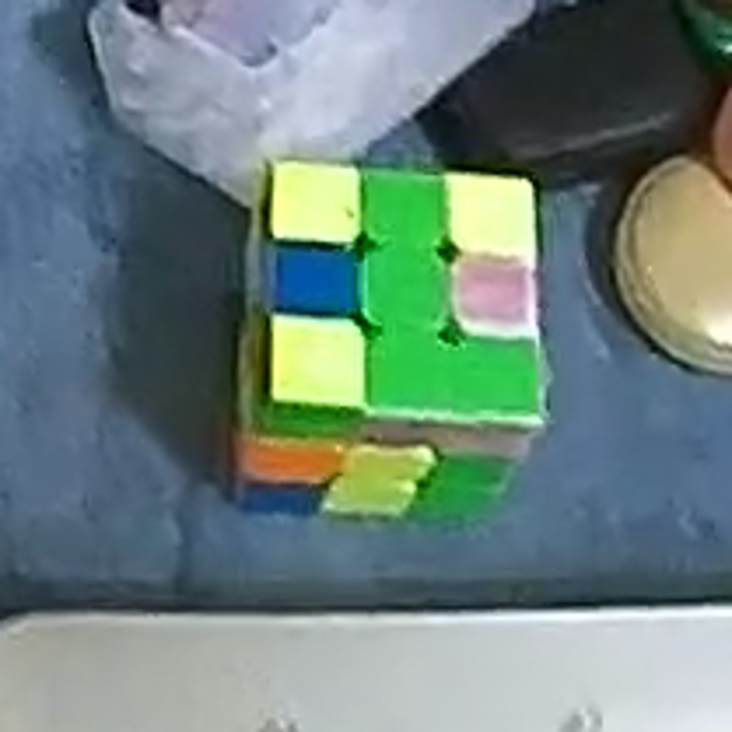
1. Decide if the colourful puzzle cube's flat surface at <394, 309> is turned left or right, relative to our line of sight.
right
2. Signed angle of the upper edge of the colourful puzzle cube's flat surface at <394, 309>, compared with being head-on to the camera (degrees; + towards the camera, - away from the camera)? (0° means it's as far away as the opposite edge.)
-26
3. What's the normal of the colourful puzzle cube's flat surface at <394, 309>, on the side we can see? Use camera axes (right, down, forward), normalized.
x=0.18, y=-0.40, z=-0.90
